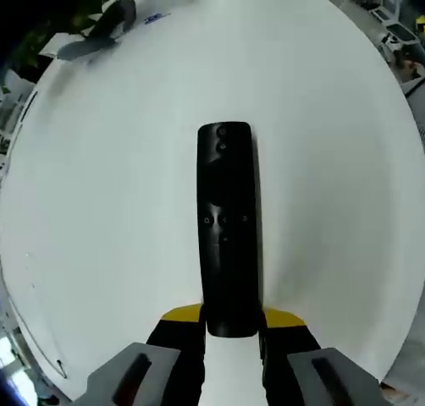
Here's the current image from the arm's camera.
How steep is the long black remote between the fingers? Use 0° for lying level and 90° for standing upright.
0°

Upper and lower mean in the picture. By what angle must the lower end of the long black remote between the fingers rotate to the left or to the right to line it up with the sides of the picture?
Turn it 2° left

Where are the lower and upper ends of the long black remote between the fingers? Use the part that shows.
(232, 337) and (226, 122)

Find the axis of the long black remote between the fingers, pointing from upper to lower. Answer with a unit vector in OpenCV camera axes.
(0.02, 1.00, -0.09)

